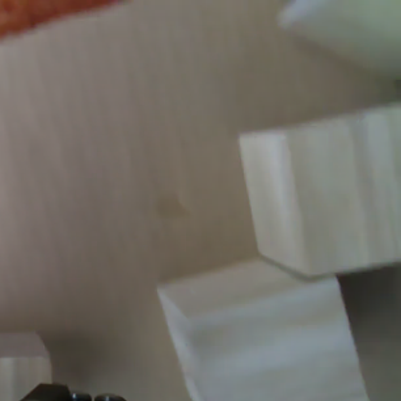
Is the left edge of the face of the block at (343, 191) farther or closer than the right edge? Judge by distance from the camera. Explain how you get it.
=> Normal (right, down, forward): x=0.20, y=0.07, z=-0.98
Result: closer
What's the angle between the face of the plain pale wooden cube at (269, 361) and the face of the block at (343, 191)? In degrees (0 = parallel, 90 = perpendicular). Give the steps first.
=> Normal (right, down, forward): x=0.24, y=0.07, z=-0.97
Other normal: x=0.20, y=0.07, z=-0.98
Result: 2 degrees
